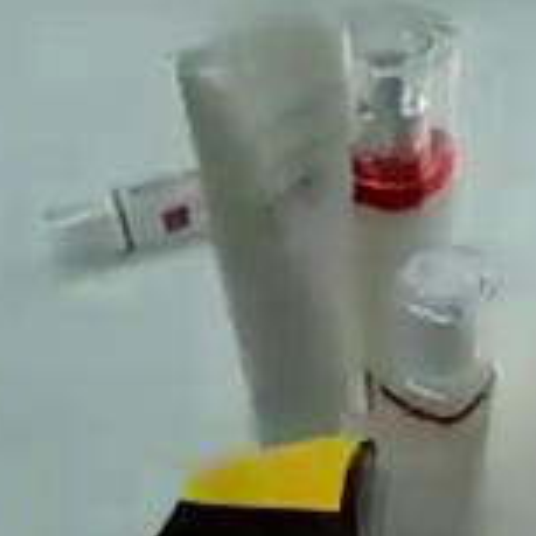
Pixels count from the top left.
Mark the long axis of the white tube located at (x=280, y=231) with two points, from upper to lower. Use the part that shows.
(x=259, y=23) and (x=311, y=437)

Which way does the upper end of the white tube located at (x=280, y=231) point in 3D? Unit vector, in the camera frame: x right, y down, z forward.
x=-0.11, y=-0.81, z=-0.58

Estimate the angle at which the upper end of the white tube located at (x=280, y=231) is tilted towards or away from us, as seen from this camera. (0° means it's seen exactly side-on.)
36° towards.

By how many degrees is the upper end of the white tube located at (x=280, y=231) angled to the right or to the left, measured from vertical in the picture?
7° left.

